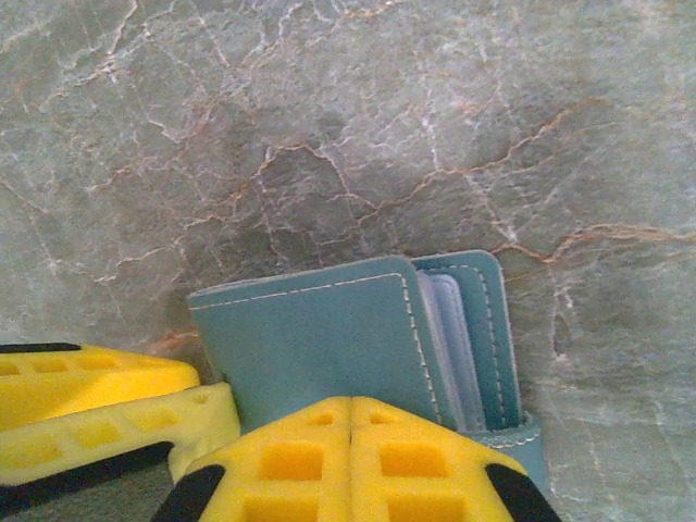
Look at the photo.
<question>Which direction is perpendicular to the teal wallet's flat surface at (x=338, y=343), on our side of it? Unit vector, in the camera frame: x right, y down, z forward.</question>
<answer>(-0.41, 0.16, -0.90)</answer>
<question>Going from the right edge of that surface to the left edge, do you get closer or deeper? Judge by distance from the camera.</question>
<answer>deeper</answer>
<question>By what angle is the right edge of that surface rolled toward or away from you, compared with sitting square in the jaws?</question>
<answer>23° toward</answer>
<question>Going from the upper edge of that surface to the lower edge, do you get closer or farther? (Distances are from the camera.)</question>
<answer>farther</answer>
